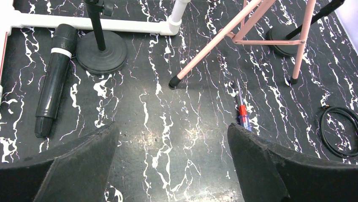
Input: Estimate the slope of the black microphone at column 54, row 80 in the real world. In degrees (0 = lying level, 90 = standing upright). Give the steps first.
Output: Ends: lower column 40, row 137; upper column 69, row 25
Axis, upper to lower (right, down, forward): [-0.05, 0.96, -0.28]
Up: [0.24, -0.33, -0.91]
Result: 4 degrees.
